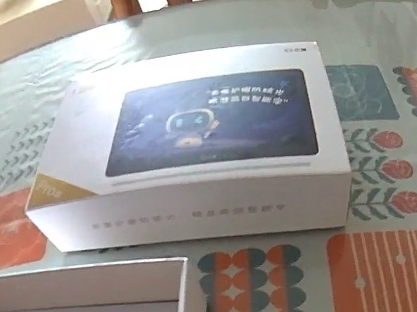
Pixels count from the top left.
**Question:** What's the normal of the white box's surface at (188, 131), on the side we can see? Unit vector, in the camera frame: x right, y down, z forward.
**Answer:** x=-0.19, y=-0.68, z=-0.71

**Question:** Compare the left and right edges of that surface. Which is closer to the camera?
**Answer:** right

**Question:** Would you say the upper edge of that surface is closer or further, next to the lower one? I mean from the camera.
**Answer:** further

